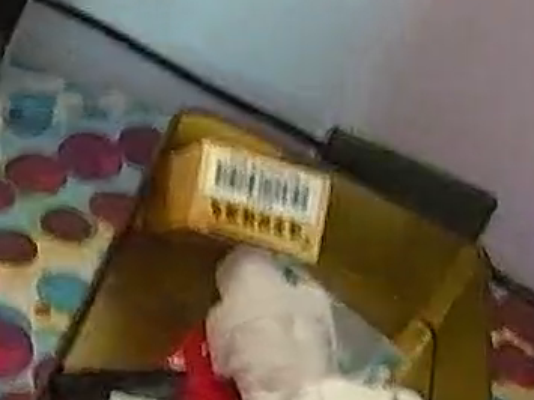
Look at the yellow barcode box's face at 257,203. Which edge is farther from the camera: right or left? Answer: Right.
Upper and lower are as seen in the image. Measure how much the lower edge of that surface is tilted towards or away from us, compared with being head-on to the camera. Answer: Towards by 8°.
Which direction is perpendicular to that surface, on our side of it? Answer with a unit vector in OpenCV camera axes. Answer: x=0.35, y=-0.13, z=-0.93
